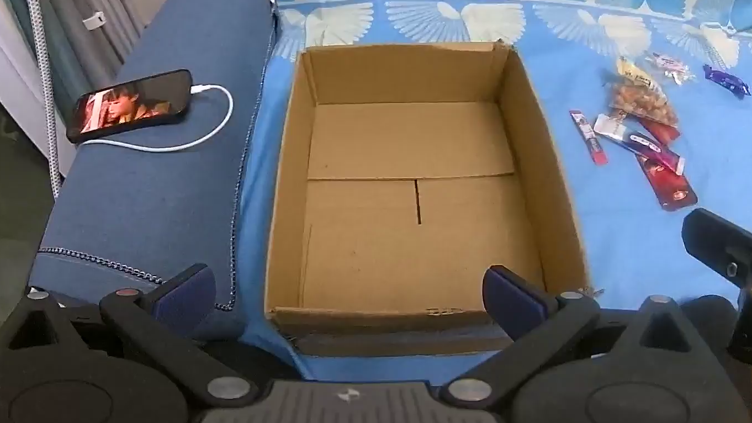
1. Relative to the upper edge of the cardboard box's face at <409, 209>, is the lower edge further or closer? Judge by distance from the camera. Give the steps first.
Normal (right, down, forward): x=-0.03, y=-0.49, z=-0.87
Result: Closer
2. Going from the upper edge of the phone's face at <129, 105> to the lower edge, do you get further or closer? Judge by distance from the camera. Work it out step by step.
Normal (right, down, forward): x=0.04, y=-0.50, z=-0.87
Result: Closer
